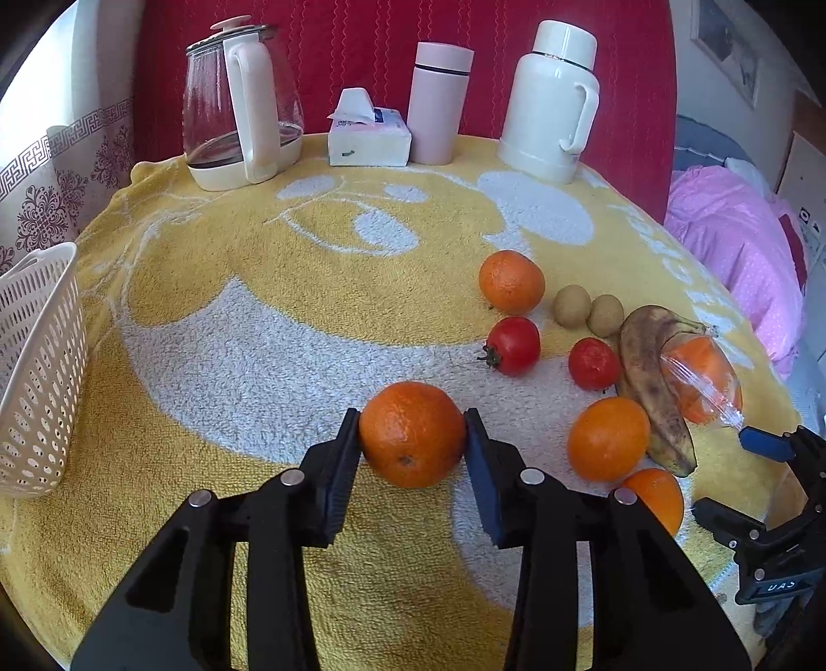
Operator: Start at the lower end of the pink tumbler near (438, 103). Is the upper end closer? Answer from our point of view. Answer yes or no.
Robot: yes
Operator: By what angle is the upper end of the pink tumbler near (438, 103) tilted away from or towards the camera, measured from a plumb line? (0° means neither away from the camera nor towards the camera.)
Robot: towards by 4°
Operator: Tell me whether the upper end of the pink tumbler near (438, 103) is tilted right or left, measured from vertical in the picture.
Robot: right
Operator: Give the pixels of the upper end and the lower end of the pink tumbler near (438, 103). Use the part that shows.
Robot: (449, 44) and (428, 164)
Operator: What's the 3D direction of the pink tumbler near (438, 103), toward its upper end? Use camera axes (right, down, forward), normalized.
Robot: [0.12, -0.57, -0.81]
